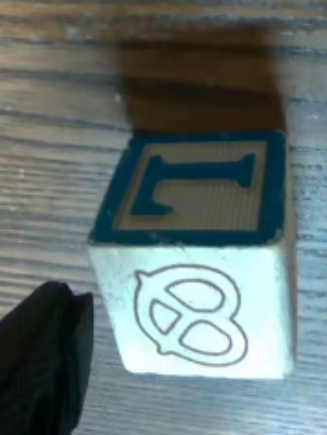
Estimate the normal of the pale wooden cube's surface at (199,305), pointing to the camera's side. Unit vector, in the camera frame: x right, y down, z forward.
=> [-0.19, 0.64, -0.75]
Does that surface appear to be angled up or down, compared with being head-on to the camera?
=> Down.
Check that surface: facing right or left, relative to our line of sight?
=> Left.
